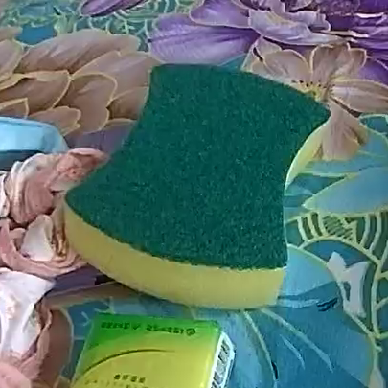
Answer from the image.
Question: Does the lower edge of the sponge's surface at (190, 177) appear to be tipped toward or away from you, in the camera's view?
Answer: toward me

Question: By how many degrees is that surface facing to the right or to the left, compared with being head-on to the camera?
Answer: 3 degrees to the right

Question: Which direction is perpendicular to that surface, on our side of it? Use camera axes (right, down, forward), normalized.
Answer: (0.04, -0.66, -0.75)

